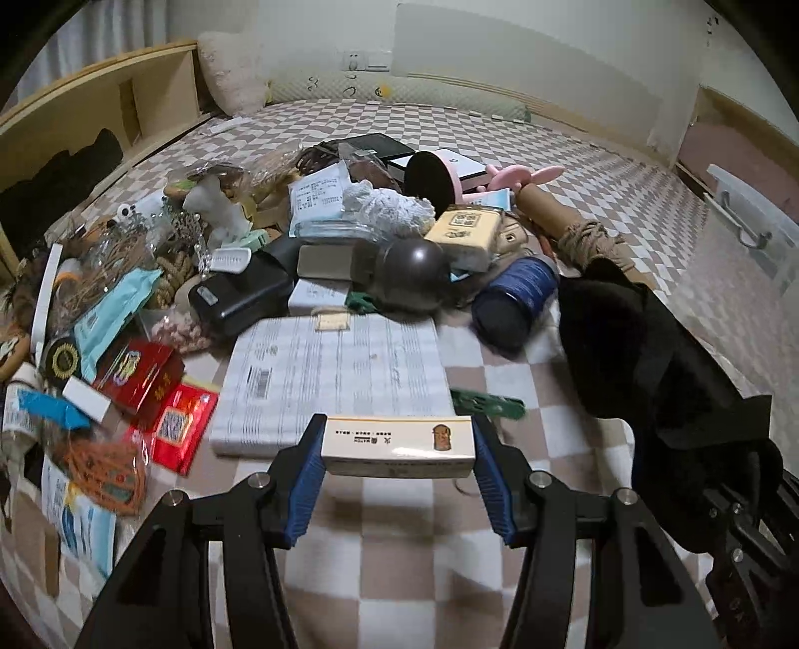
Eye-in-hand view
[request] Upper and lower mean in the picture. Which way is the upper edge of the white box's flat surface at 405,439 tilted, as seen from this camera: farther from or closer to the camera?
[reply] Farther from the camera
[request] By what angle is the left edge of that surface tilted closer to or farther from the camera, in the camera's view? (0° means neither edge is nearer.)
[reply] 0 degrees
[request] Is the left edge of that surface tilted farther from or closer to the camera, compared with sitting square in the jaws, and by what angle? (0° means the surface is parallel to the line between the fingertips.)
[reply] 2 degrees farther from the camera
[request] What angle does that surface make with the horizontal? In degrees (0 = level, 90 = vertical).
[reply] 7 degrees
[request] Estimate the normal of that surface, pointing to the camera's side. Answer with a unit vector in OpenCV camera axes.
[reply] x=-0.01, y=-0.70, z=-0.71
